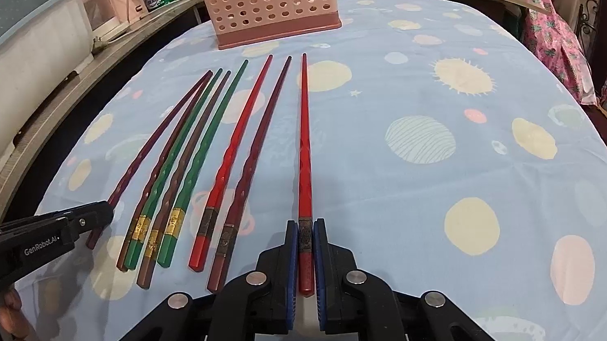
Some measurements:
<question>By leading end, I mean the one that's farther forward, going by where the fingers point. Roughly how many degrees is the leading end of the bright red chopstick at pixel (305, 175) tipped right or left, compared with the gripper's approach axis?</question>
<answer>1° left</answer>
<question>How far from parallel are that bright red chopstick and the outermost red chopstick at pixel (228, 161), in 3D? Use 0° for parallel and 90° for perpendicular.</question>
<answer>6°</answer>
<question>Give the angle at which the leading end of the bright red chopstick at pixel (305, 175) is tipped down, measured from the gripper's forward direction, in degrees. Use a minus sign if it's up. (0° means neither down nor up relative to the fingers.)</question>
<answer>-33</answer>
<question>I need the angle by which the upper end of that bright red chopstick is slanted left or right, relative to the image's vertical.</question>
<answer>0°</answer>
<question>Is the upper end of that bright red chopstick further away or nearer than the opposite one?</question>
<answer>Further away</answer>
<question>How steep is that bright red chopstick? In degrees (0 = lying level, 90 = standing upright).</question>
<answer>2°</answer>
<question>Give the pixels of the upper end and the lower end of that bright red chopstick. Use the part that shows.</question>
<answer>(304, 53) and (306, 296)</answer>
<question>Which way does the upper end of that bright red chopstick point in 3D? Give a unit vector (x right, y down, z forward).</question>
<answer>x=0.00, y=-0.75, z=0.66</answer>
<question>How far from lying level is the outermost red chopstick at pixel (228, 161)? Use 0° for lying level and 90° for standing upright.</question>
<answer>1°</answer>
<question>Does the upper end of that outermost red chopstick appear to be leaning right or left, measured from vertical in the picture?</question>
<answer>Right</answer>
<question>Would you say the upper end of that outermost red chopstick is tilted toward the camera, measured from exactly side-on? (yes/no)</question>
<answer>No</answer>
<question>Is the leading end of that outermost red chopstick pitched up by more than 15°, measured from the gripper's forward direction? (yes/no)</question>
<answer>Yes</answer>
